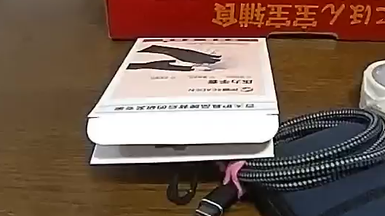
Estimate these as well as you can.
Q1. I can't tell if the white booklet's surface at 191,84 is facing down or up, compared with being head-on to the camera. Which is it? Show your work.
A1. Normal (right, down, forward): (-0.05, -0.92, -0.39)
Result: up

